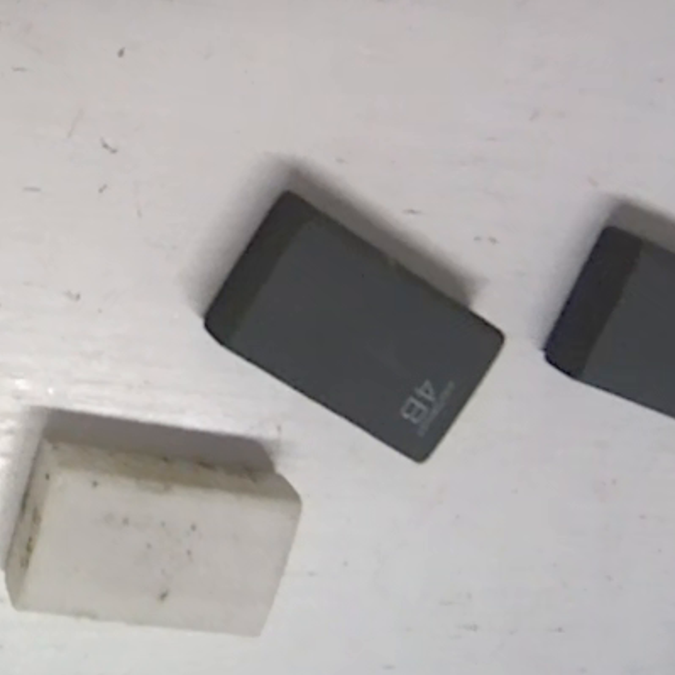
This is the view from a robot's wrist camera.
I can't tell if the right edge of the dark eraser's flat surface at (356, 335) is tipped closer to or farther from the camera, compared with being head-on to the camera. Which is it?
Farther
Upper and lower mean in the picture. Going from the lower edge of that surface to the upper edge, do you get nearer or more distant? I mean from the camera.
Nearer
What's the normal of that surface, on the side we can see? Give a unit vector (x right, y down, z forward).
(0.43, 0.39, -0.81)
